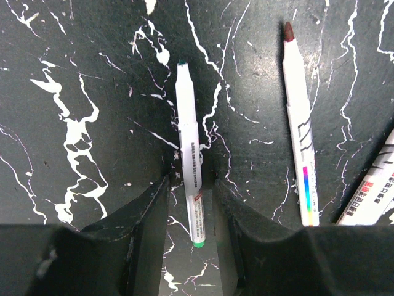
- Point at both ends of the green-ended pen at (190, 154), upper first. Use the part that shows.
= (181, 62) and (198, 247)
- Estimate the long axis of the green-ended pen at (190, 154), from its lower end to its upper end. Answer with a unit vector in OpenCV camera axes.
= x=-0.06, y=-0.85, z=-0.53
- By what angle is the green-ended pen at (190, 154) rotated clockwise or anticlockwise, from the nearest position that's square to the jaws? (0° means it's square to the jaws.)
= Anticlockwise by 4 degrees
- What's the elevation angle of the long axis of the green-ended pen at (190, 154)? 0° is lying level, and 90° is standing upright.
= 3 degrees
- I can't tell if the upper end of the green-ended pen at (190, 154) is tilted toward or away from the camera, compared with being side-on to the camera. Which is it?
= Toward
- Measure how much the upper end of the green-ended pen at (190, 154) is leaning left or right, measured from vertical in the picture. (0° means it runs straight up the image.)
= Left by 5 degrees
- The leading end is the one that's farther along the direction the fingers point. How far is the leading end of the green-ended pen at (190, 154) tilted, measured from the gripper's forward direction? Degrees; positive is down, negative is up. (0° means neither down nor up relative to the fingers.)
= -72
